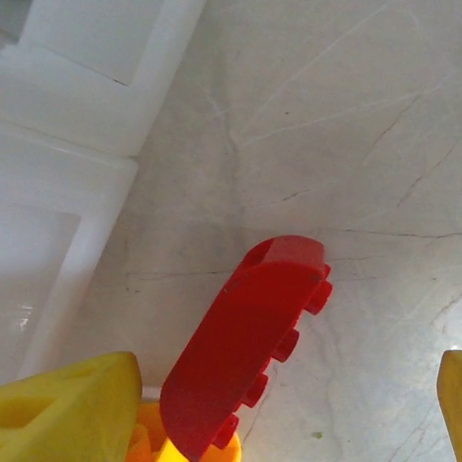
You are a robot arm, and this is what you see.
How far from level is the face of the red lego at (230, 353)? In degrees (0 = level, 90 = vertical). 1 degree
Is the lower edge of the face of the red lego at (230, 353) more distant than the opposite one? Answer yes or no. yes
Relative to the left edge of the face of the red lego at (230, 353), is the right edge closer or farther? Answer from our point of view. closer
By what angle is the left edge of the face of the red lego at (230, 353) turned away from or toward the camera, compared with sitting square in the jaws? 4 degrees away from the camera
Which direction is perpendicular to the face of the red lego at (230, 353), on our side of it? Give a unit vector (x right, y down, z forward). (-0.21, 0.18, -0.96)
